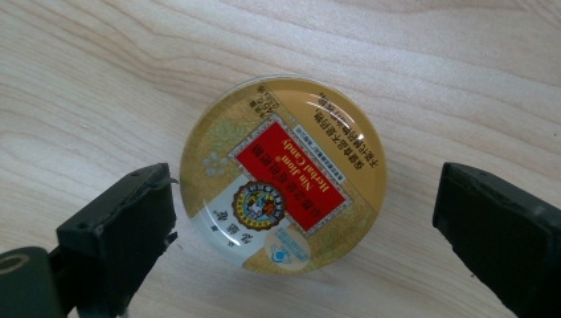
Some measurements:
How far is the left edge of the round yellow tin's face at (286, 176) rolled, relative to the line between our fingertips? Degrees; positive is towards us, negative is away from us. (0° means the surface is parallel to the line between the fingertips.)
1
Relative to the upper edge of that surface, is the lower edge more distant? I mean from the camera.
yes
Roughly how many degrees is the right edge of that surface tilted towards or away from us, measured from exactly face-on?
3 degrees away
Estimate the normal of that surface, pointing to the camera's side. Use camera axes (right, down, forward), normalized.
[0.03, 0.25, -0.97]
